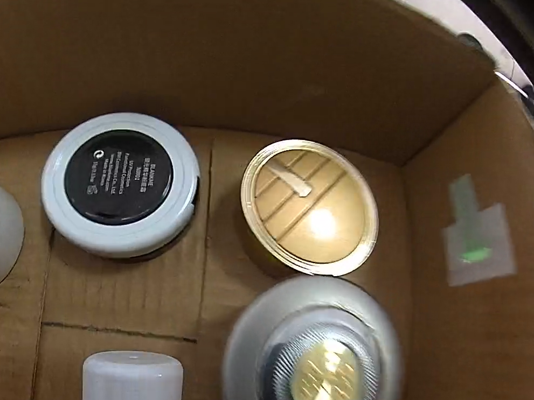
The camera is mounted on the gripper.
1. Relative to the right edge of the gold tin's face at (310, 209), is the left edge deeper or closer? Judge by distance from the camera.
closer
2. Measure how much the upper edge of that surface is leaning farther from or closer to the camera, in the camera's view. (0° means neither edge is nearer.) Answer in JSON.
{"direction": "farther", "degrees": 21}
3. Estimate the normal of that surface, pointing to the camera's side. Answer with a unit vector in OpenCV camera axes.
[0.20, -0.37, -0.91]
